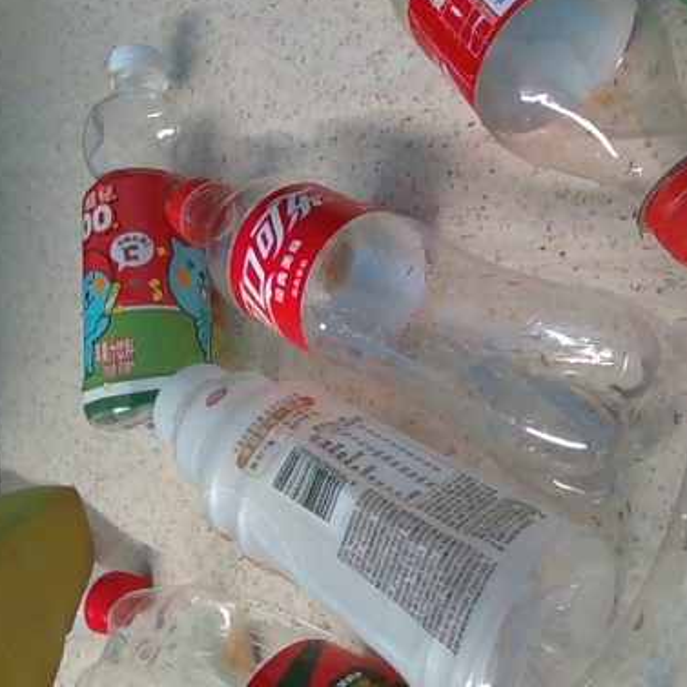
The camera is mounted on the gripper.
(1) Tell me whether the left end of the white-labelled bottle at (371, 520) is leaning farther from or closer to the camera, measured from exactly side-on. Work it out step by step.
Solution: Ends: left (164, 386); right (595, 664)
Axis, right to left (right, down, forward): x=-0.67, y=-0.30, z=0.67
Result: farther from the camera
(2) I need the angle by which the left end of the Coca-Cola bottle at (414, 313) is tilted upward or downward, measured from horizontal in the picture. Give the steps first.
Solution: Ends: left (174, 192); right (658, 435)
Result: upward by 27°
